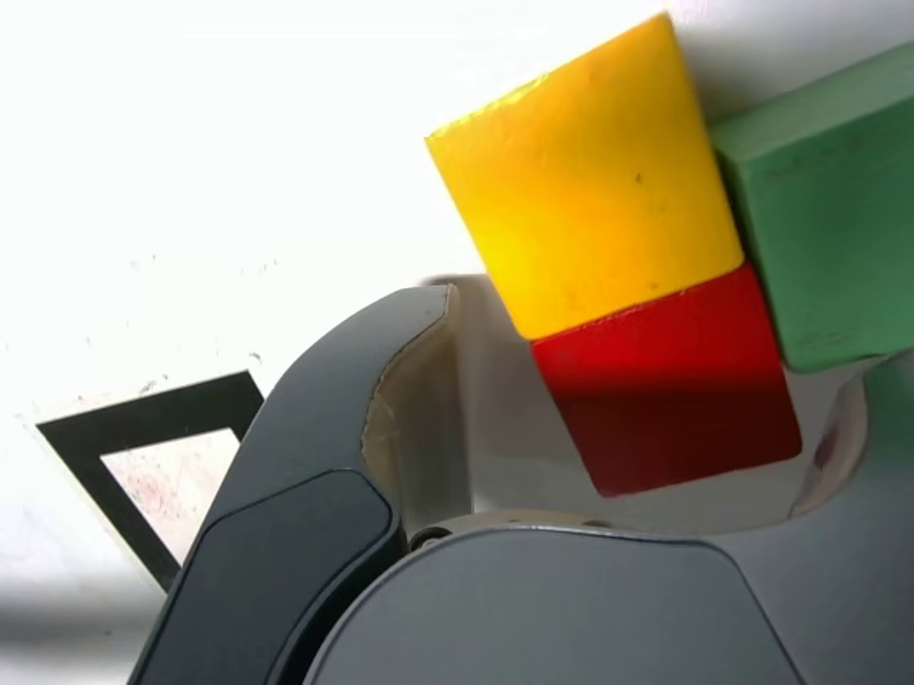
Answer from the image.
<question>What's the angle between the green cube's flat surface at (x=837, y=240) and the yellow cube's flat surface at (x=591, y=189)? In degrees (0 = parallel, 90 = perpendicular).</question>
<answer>1°</answer>
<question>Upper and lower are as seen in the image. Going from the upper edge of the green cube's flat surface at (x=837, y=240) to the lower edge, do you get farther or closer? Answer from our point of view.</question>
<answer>farther</answer>
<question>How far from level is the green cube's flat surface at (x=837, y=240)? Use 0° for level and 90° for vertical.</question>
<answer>1°</answer>
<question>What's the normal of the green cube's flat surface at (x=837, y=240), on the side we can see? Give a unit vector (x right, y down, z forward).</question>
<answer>x=-0.19, y=0.44, z=-0.88</answer>
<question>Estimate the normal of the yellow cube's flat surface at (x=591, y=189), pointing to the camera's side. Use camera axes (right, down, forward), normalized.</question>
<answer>x=-0.17, y=0.45, z=-0.87</answer>
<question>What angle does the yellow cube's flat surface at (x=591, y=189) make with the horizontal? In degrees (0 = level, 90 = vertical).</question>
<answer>1°</answer>
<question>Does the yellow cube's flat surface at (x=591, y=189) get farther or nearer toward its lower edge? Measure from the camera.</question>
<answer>farther</answer>
